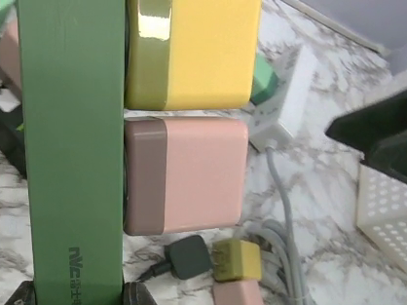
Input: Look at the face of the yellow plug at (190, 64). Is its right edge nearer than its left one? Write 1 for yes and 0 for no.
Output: 0
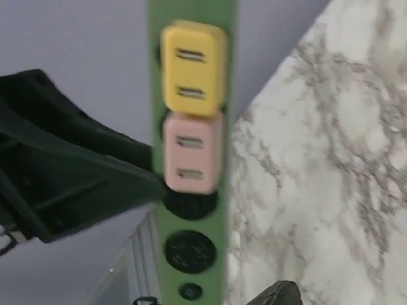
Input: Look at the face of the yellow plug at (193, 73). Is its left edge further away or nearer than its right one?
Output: further away
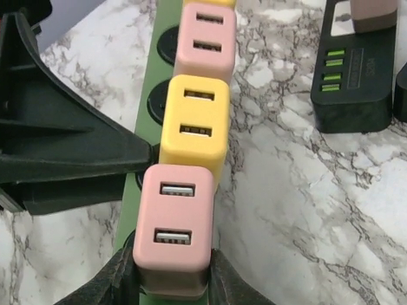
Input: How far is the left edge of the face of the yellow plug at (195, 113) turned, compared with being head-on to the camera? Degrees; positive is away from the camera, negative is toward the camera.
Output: -5
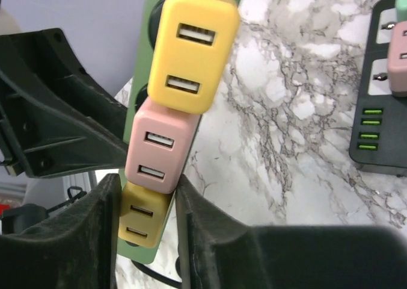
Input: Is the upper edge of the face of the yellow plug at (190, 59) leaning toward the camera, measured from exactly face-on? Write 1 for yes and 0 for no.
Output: 1
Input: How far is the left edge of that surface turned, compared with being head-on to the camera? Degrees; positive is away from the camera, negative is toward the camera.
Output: 5
